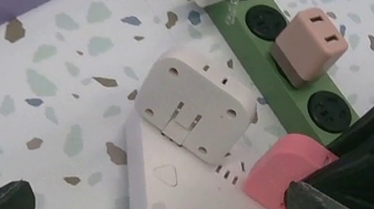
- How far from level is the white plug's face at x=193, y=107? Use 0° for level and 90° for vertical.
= 75 deg
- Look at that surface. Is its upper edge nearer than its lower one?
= Yes
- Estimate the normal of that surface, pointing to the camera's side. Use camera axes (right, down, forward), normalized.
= [-0.36, 0.54, -0.76]
